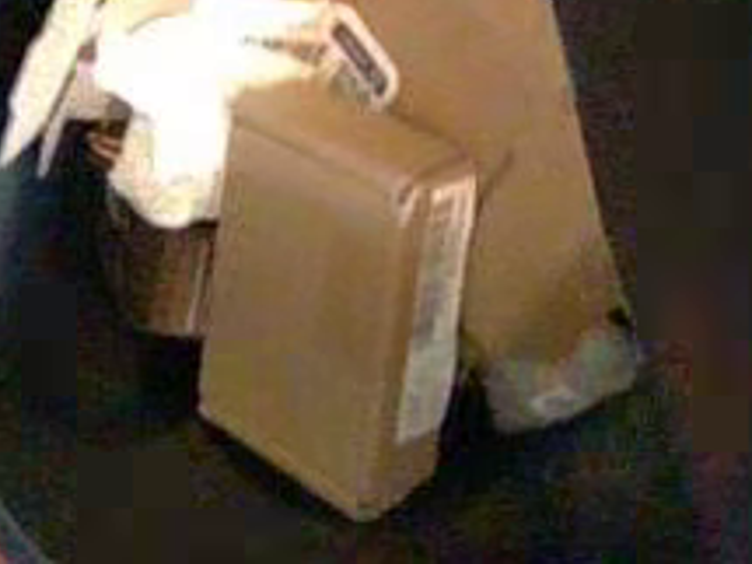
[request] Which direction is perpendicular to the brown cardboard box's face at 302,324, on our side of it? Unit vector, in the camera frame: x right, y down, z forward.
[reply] x=-0.38, y=0.15, z=-0.91
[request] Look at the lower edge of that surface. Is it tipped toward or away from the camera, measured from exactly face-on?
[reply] away
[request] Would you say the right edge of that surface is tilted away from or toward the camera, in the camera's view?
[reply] toward
